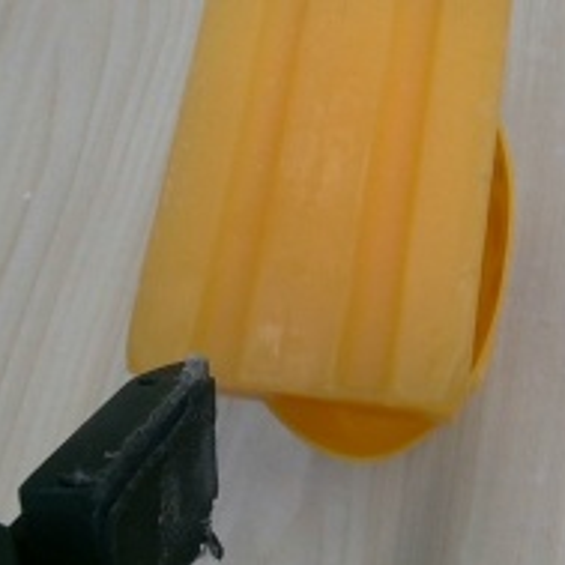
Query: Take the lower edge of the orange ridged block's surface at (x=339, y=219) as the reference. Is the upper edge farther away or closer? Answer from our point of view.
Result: Farther away
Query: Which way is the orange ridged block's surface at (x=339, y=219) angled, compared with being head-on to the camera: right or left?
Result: Left
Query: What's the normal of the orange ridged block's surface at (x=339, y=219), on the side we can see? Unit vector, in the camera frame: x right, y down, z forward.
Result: (-0.26, -0.30, -0.92)
